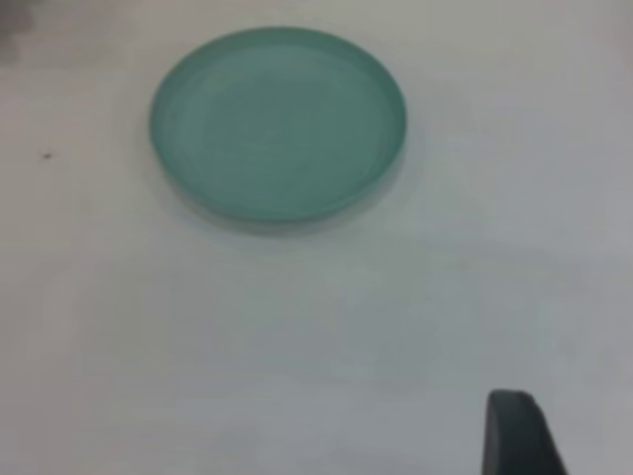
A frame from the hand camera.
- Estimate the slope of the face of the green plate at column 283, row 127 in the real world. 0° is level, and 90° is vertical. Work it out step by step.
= Normal (right, down, forward): [0.01, -0.54, -0.84]
Up: [0.02, -0.55, -0.84]
Result: 0°
